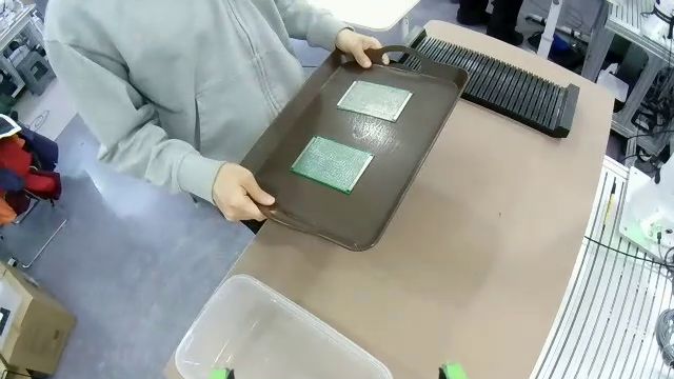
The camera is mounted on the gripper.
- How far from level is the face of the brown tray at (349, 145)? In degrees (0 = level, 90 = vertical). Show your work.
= Normal (right, down, forward): x=-0.26, y=-0.55, z=-0.80
Up: x=-0.13, y=-0.52, z=-0.84
Result: 8°
